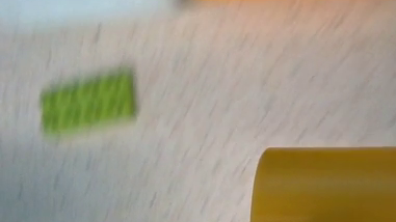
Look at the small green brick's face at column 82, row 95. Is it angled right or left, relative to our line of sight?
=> Left
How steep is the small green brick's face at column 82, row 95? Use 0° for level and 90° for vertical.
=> 3°
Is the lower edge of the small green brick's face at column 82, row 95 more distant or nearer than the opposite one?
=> Nearer
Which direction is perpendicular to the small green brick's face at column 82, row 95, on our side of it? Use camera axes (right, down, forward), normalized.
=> x=-0.44, y=-0.16, z=-0.89
